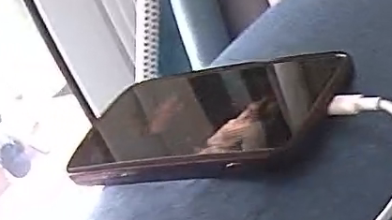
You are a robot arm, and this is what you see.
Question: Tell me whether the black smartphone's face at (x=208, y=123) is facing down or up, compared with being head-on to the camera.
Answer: up

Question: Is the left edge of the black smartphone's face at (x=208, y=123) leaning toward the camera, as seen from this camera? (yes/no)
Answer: no

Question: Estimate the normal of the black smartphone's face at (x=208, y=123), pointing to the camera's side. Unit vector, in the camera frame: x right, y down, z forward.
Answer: [-0.44, -0.78, -0.44]

